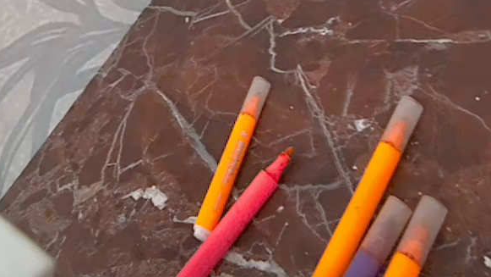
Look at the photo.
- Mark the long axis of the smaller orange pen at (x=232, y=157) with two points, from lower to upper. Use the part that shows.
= (x=199, y=239) and (x=264, y=78)
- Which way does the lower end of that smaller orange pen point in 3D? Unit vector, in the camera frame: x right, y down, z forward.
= x=-0.35, y=0.82, z=-0.46
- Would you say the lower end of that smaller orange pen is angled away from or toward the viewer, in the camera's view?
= Toward the viewer
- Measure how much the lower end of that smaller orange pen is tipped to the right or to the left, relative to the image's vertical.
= 22° to the left
